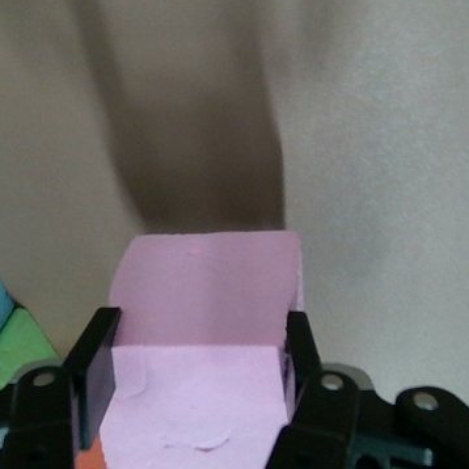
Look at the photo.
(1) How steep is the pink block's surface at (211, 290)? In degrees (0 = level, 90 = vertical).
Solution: 85°
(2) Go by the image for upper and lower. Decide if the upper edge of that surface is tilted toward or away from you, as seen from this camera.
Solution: away from me
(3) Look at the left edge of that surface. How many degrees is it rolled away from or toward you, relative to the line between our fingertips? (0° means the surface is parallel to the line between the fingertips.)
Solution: 0°
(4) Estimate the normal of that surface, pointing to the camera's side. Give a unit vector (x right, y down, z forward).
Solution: (-0.02, -0.82, -0.57)
